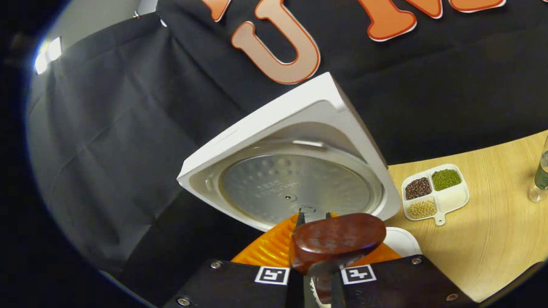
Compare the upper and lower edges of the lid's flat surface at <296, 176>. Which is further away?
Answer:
Lower.
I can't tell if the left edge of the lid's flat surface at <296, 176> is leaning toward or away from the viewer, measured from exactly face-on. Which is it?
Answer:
Away.
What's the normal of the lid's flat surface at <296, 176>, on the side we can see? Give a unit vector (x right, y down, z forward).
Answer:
x=-0.23, y=0.68, z=-0.70
